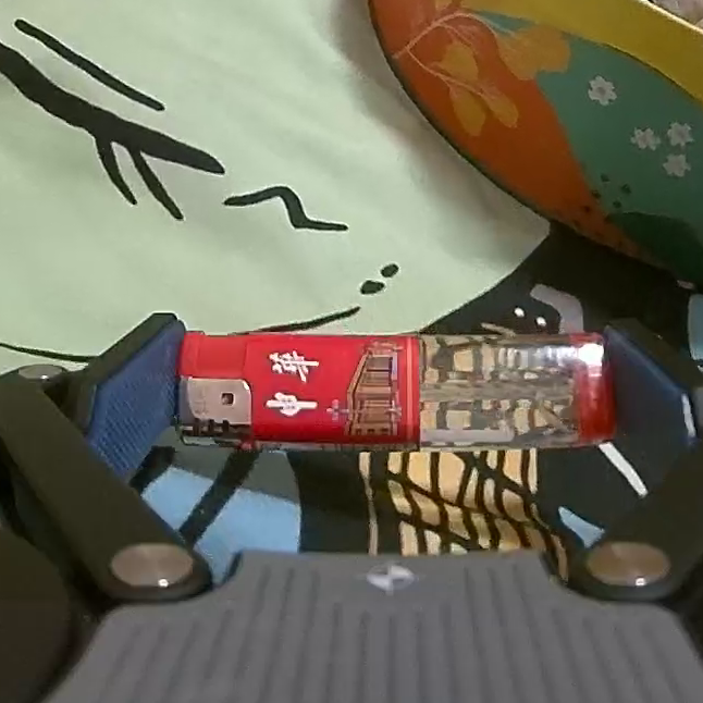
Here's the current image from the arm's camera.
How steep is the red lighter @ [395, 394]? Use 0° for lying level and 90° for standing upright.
14°.

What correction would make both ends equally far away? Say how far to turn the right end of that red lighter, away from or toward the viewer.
0°.

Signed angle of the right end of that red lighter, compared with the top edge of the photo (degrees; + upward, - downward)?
-1

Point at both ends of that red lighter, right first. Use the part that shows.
[613, 391] and [178, 385]

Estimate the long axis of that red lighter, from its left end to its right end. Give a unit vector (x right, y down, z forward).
(1.00, 0.02, -0.06)

